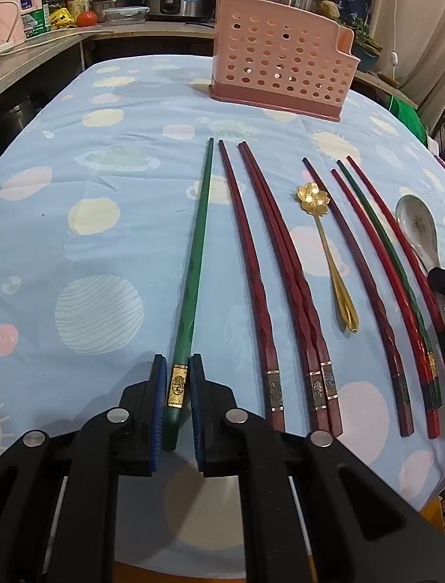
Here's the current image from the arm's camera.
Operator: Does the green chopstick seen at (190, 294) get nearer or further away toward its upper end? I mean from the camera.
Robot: further away
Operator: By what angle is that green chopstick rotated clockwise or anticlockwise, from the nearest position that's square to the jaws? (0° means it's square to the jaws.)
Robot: 11° clockwise
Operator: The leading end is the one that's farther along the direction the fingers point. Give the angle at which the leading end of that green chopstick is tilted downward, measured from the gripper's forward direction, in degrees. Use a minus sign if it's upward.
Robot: -46
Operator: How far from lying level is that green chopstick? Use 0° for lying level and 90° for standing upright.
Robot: 0°
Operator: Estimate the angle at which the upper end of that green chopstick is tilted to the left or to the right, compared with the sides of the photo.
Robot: 8° right
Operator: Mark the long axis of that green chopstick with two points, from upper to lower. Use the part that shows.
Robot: (210, 138) and (167, 451)
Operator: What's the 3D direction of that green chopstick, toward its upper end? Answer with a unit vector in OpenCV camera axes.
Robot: (0.06, -0.87, 0.49)
